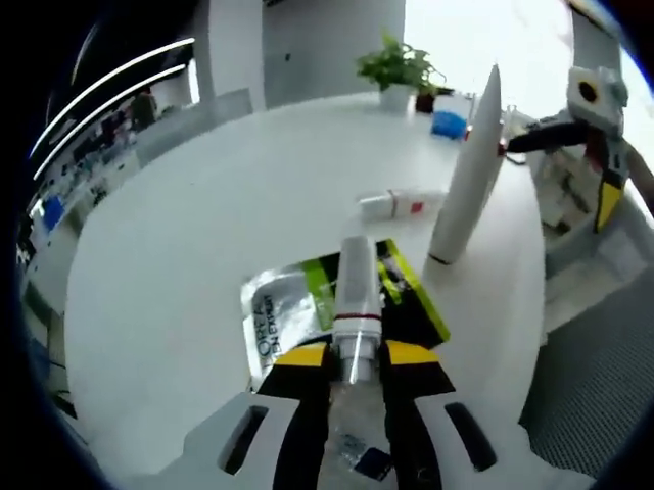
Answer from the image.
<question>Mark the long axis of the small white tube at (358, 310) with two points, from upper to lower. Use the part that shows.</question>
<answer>(359, 236) and (356, 383)</answer>
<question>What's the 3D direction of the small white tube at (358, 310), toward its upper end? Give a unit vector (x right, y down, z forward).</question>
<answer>x=0.12, y=-0.61, z=0.78</answer>
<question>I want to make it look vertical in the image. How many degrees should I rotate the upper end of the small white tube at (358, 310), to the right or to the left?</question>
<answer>Turn it left by 1°.</answer>
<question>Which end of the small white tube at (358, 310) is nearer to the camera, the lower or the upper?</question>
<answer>Lower.</answer>
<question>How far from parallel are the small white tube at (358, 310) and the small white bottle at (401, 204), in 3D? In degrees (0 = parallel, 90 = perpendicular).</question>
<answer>77°.</answer>
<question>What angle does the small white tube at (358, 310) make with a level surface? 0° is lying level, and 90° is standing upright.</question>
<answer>8°.</answer>
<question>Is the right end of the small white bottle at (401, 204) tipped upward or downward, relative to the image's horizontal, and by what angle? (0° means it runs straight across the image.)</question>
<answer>Up by 7°.</answer>
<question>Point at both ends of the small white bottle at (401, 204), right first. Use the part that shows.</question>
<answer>(444, 199) and (359, 209)</answer>
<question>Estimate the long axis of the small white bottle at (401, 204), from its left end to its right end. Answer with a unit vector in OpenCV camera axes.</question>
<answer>x=0.99, y=-0.17, z=0.00</answer>
